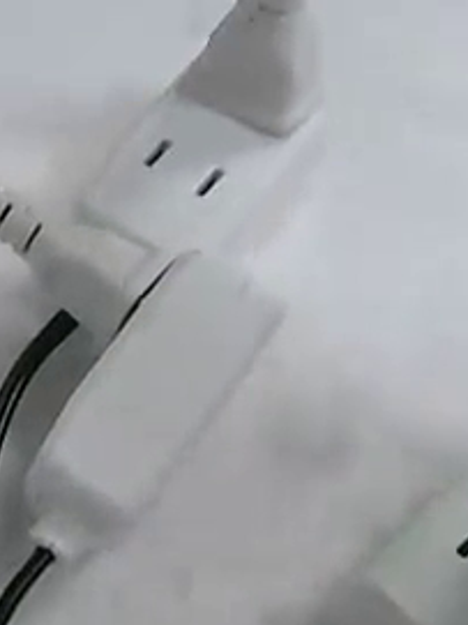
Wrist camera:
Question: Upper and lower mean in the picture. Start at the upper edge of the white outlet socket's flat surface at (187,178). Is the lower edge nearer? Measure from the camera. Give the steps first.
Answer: Normal (right, down, forward): [0.29, -0.50, -0.82]
Result: yes

